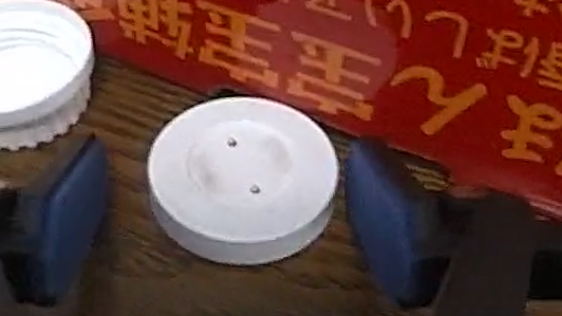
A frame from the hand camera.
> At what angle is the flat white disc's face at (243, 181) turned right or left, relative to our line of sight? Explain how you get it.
Normal (right, down, forward): x=0.03, y=-0.59, z=-0.81
Result: 0 degrees.
